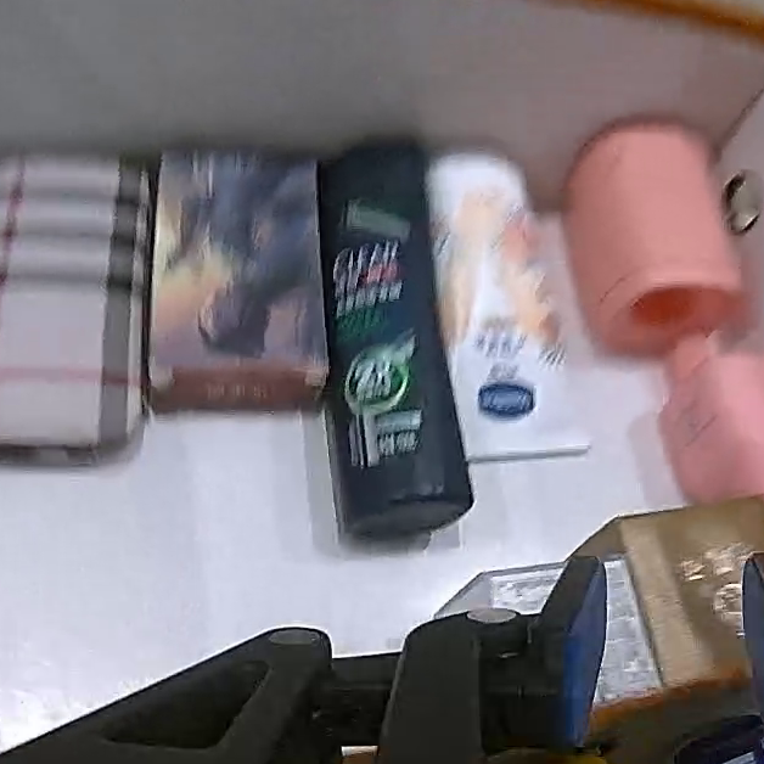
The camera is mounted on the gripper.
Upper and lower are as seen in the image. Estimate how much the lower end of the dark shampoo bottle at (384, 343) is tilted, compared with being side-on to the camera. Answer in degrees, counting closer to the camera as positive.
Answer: 30
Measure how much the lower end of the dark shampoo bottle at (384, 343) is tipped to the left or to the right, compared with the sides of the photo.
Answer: right by 7 degrees
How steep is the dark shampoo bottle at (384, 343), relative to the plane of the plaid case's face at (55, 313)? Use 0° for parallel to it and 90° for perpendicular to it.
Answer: 0 degrees
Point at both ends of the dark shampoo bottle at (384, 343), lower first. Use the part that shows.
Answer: (414, 541) and (364, 144)
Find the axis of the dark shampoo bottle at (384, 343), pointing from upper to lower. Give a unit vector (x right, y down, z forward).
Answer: [0.12, 0.89, -0.44]
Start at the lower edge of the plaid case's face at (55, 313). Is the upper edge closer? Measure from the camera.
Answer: nope
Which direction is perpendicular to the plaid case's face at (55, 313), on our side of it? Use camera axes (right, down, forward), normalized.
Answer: [0.26, -0.45, -0.85]
